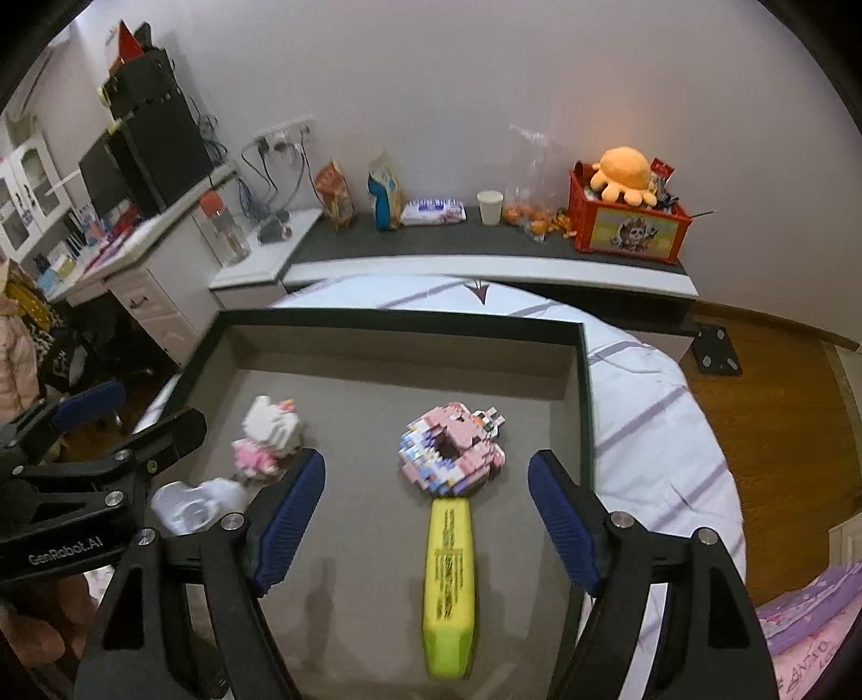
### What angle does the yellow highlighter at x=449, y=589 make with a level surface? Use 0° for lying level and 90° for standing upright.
2°

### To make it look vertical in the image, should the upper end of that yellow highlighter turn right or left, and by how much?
0°

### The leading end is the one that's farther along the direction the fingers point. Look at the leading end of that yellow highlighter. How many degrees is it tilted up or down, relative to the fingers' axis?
37° up

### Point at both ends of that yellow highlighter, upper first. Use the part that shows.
x=449, y=498 and x=448, y=678

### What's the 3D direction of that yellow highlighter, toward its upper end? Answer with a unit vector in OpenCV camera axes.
(0.00, -0.75, 0.66)

